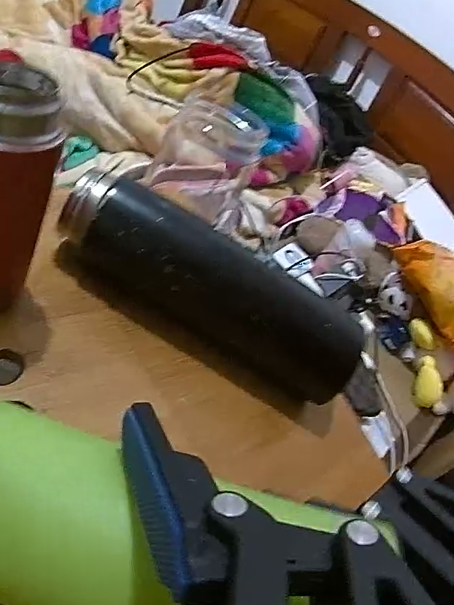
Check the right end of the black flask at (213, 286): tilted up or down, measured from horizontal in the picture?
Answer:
Down
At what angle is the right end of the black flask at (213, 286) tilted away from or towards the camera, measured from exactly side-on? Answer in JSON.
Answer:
{"direction": "away", "degrees": 7}
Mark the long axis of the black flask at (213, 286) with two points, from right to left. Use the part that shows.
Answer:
(350, 382) and (67, 198)
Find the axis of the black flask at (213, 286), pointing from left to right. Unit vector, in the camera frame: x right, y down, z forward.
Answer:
x=0.83, y=0.53, z=0.15
